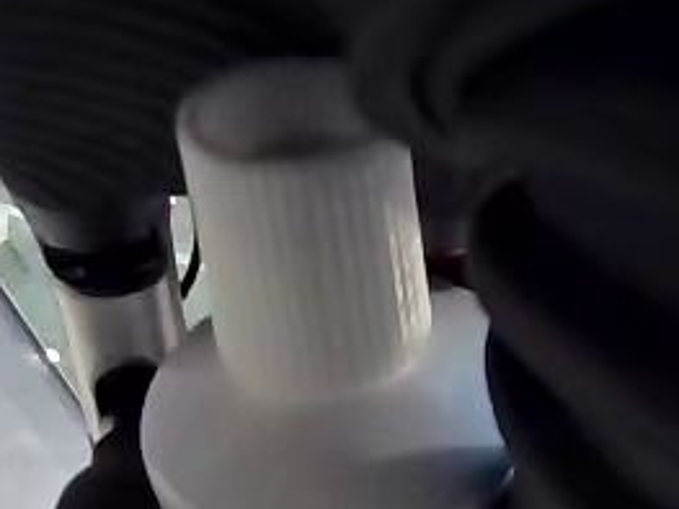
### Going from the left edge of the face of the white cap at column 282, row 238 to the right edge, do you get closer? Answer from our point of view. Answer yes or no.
yes

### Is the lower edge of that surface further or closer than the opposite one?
further

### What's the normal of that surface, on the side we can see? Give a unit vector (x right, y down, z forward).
[-0.10, 0.44, -0.89]

